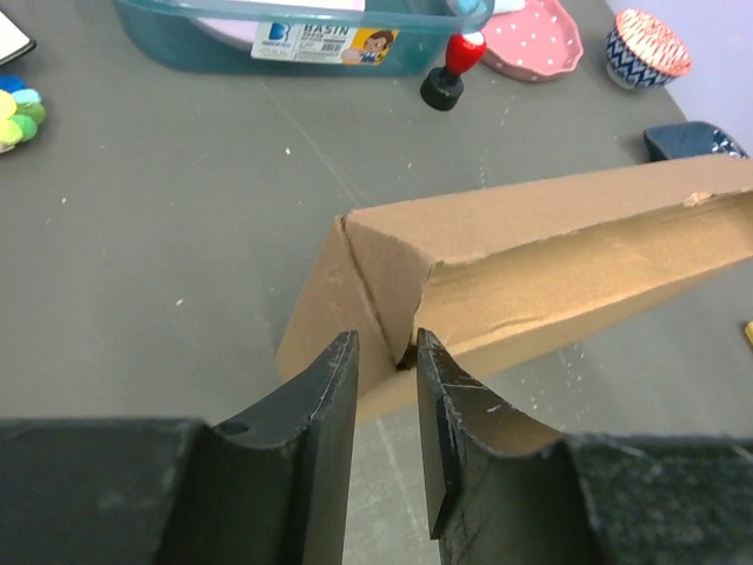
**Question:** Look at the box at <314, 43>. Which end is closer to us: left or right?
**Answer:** Left.

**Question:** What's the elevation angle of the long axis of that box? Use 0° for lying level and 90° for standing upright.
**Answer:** 4°.

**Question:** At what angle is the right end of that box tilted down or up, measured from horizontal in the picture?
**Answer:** 0°.

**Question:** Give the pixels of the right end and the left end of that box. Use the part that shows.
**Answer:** <489, 43> and <123, 45>

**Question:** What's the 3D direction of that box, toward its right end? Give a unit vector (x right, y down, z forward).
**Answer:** (0.92, -0.19, 0.35)

